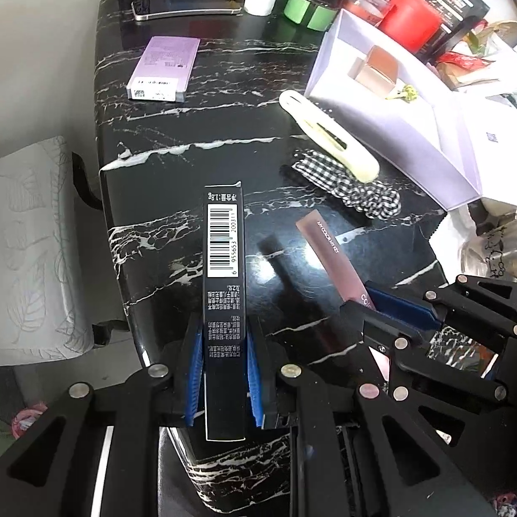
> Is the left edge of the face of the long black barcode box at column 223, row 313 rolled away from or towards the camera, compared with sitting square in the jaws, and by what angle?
towards the camera by 2°
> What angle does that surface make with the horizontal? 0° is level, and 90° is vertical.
7°
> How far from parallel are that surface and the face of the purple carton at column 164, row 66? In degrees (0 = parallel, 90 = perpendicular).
8°
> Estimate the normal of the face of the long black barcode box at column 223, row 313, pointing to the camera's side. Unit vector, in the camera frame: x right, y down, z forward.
x=0.18, y=-0.16, z=-0.97
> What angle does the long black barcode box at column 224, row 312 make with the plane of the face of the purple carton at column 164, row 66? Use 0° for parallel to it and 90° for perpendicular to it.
0°
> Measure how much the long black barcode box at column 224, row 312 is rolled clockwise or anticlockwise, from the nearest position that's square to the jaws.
anticlockwise by 1°
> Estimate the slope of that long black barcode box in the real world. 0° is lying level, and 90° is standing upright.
1°
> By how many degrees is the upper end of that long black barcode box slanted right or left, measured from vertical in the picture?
0°
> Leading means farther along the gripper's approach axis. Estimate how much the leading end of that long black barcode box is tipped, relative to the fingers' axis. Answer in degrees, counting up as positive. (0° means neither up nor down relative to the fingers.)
64
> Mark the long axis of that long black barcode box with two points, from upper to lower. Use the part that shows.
column 223, row 182 and column 224, row 441
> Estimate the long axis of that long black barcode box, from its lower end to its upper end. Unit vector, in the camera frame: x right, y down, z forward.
x=-0.03, y=-0.99, z=0.16
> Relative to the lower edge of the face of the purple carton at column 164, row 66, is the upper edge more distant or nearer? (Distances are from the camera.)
more distant
